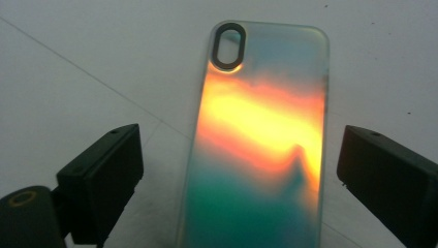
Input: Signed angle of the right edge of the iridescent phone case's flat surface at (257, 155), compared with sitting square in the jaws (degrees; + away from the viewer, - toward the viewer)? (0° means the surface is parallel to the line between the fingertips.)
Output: -5
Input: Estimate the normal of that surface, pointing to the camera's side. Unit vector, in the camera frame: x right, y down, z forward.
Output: x=-0.07, y=-0.20, z=-0.98
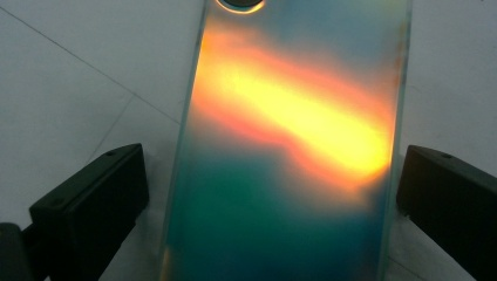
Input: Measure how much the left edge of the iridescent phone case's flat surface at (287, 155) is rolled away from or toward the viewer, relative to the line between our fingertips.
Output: Away from the viewer by 1°
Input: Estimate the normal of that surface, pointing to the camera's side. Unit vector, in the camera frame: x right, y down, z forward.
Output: x=-0.01, y=-0.09, z=-1.00
